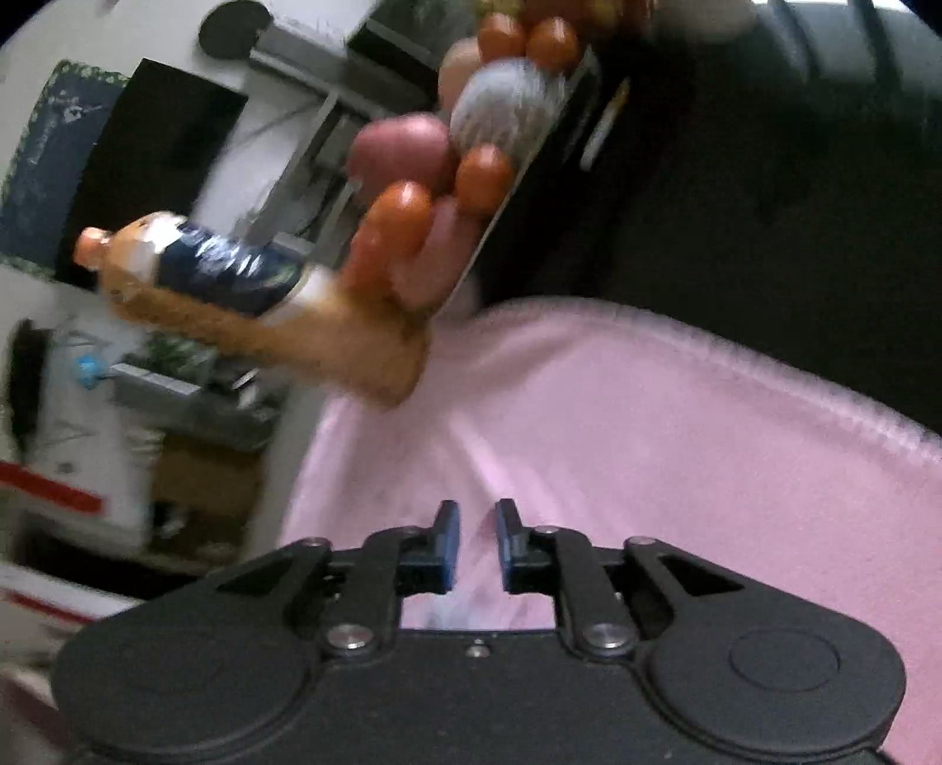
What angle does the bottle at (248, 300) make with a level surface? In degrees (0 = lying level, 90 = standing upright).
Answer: 89 degrees
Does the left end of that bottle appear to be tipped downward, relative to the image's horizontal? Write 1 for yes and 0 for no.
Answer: 0
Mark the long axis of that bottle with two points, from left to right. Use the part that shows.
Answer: (79, 235) and (422, 369)
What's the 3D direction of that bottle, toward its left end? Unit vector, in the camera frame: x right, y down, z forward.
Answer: (-0.77, -0.32, -0.56)
